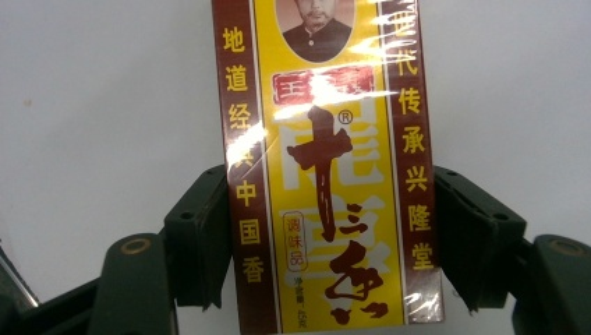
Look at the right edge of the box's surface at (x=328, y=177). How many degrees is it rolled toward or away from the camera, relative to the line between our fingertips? Toward the camera by 2°
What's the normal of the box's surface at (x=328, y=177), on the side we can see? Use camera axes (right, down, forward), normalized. x=-0.03, y=-0.02, z=-1.00
